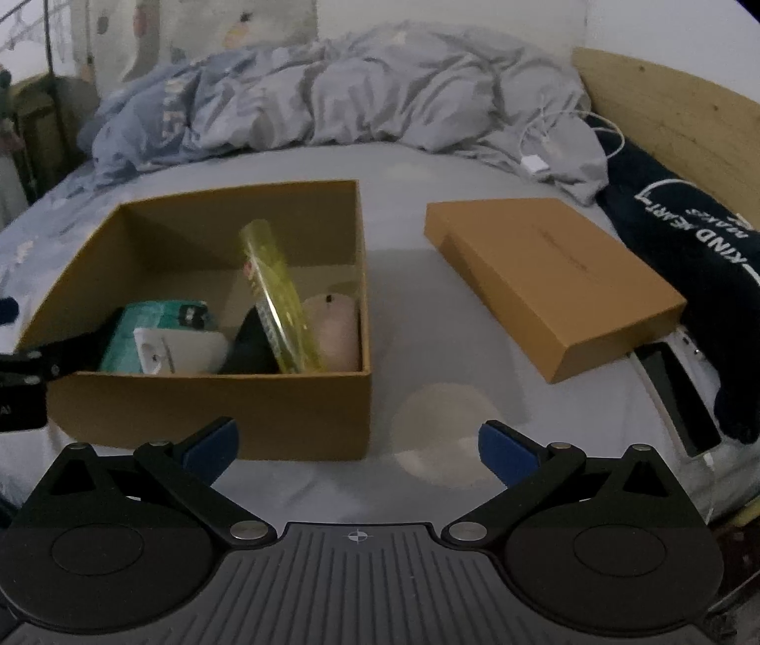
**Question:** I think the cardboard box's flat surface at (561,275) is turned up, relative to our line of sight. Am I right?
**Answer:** Yep

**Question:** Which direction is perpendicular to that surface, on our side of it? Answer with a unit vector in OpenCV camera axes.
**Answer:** x=0.01, y=-0.74, z=-0.67

